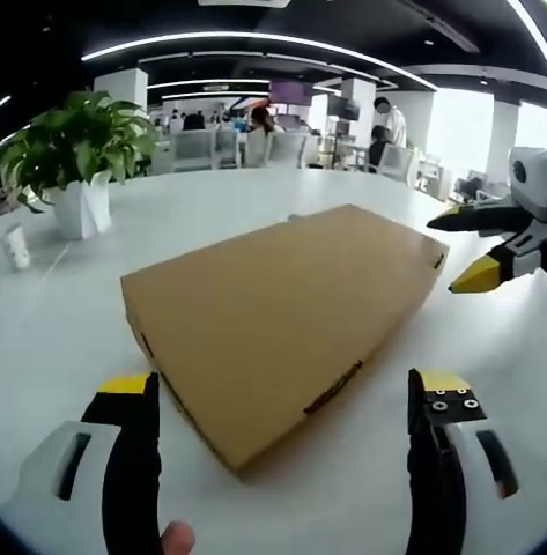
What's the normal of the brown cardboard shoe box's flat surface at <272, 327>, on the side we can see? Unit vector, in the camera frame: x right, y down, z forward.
x=0.06, y=-0.78, z=-0.62
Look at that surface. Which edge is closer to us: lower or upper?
The lower edge
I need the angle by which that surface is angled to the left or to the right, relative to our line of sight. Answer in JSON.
{"direction": "right", "degrees": 4}
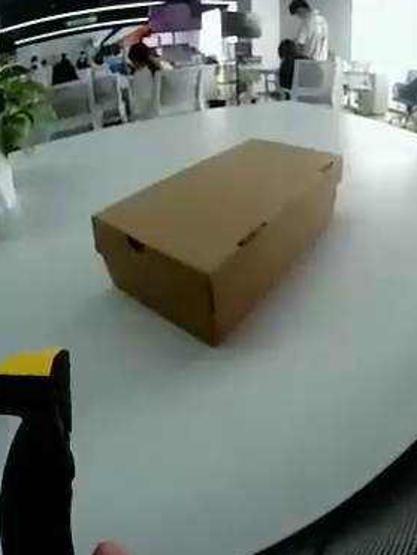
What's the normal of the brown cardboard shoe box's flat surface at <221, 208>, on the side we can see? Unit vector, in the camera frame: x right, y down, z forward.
x=-0.09, y=-0.75, z=-0.66
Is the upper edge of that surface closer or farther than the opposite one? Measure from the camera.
Farther
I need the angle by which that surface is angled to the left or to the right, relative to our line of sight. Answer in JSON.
{"direction": "left", "degrees": 7}
